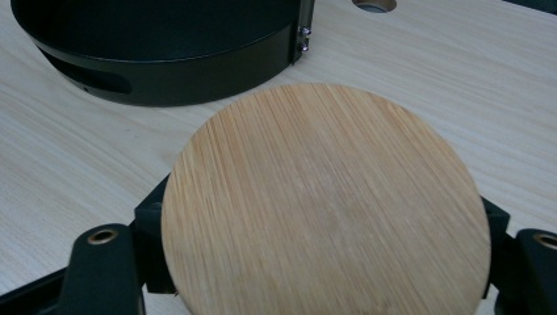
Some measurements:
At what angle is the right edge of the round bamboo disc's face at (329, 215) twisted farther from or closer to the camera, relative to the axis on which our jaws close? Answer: 1° closer to the camera.
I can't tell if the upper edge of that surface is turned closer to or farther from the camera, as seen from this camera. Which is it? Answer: Farther from the camera.
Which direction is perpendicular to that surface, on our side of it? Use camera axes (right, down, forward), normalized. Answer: [0.00, -0.52, -0.86]
